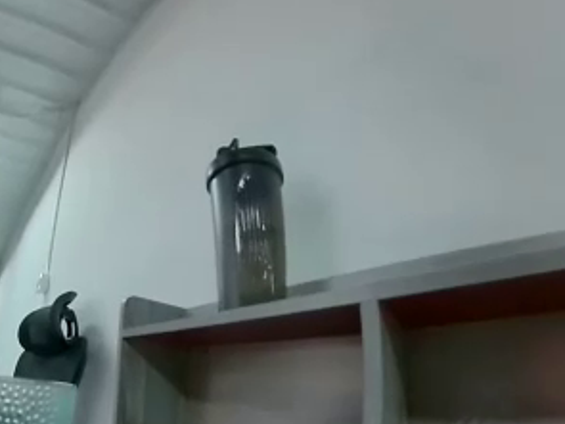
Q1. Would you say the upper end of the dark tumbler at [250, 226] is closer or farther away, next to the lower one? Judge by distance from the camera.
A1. farther away

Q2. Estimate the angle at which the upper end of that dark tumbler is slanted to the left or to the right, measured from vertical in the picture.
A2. to the left by 4°

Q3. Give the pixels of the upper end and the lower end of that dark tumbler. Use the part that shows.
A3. [241, 140] and [253, 309]

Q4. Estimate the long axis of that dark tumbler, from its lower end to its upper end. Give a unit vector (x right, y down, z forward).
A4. (-0.10, -0.90, 0.43)

